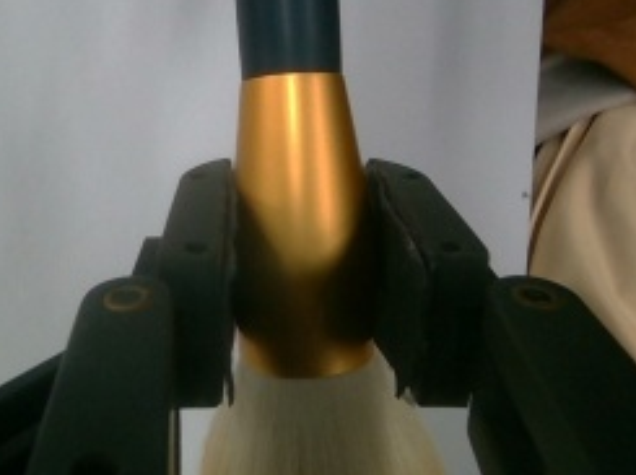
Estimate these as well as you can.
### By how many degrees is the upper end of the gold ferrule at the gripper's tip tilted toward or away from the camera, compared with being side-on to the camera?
6 deg toward the camera.

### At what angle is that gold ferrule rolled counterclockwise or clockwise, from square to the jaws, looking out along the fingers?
2 deg counterclockwise.

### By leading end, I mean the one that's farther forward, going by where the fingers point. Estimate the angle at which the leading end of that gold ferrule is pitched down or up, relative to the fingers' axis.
73 deg up.

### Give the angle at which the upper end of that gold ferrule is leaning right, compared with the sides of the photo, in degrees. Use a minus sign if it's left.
-2

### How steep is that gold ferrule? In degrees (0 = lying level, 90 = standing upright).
14 deg.

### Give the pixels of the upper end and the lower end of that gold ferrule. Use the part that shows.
(296, 72) and (308, 375)

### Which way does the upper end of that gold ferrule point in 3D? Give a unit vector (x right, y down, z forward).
(-0.03, -0.99, -0.12)

